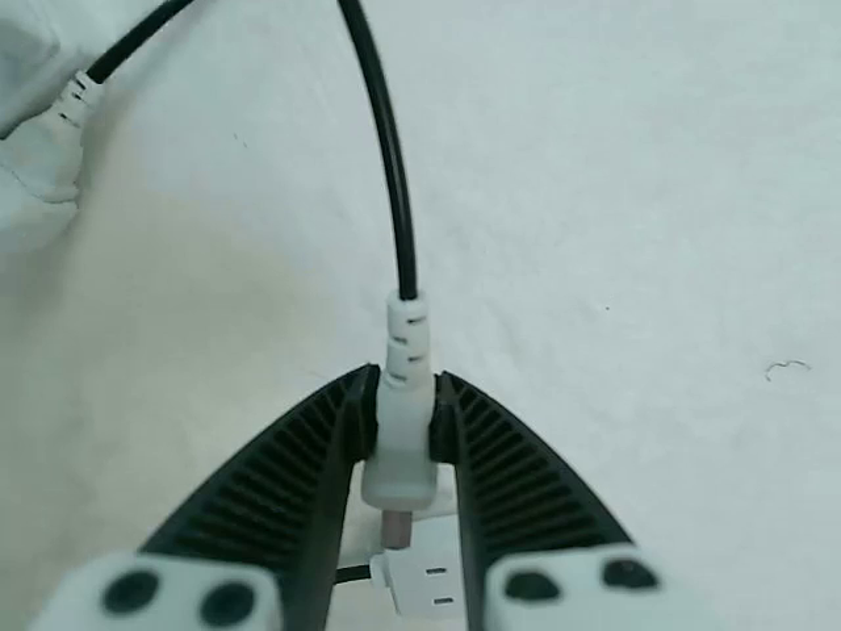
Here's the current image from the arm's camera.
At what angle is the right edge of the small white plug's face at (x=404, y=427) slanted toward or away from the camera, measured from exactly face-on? toward by 4°
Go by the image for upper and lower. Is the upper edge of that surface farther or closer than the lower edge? closer
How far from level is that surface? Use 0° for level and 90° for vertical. 3°
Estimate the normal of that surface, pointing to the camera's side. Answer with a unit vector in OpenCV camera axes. x=-0.03, y=0.28, z=-0.96
